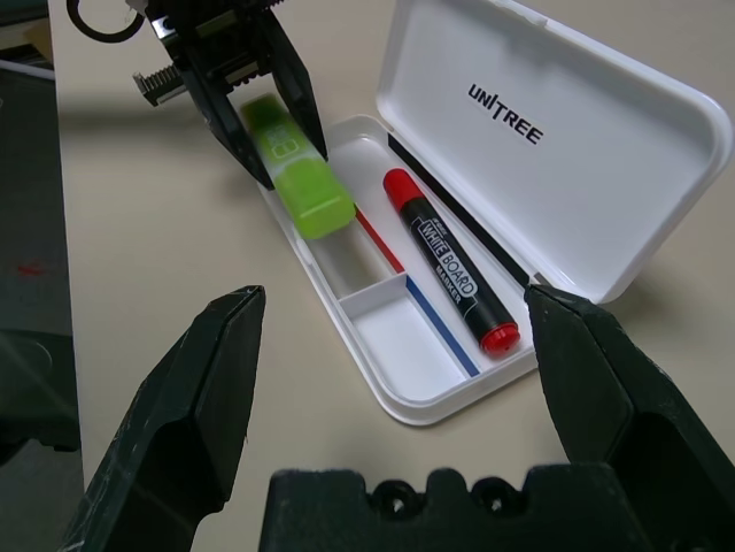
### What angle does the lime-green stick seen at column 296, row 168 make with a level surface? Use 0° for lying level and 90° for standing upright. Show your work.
Ends: upper column 254, row 99; lower column 334, row 232
Axis, lower to upper (right, down, forward): (-0.44, -0.72, 0.53)
Up: (-0.04, -0.64, -0.77)
Result: 4 degrees.

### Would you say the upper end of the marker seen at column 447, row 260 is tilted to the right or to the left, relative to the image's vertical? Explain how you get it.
Ends: upper column 389, row 171; lower column 507, row 352
Result: To the left.

